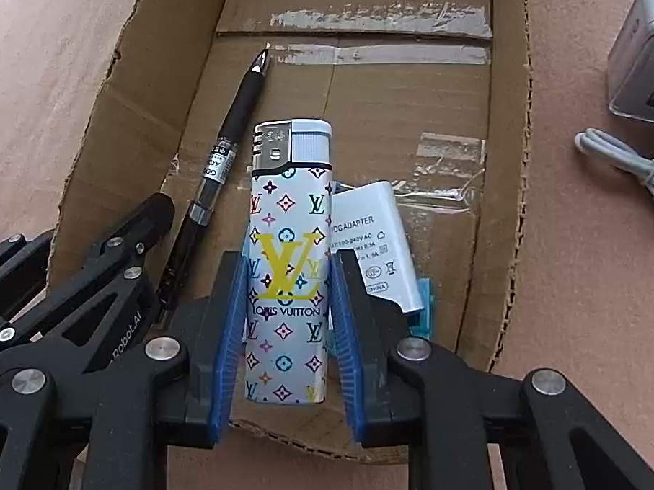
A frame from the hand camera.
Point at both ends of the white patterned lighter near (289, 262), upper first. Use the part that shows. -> (293, 118) and (286, 404)
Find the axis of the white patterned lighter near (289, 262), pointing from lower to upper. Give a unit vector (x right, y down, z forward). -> x=0.01, y=-1.00, z=0.08
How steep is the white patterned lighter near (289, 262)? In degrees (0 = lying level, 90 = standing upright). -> 3°
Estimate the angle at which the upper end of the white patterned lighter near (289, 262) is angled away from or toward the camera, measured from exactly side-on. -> 3° away
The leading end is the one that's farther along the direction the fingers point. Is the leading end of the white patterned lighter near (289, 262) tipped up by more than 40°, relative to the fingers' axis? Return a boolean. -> True
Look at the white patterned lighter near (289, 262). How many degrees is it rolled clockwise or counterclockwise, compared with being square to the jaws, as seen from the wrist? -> 2° clockwise
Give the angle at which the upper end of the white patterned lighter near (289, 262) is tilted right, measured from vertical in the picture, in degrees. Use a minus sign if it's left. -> 1
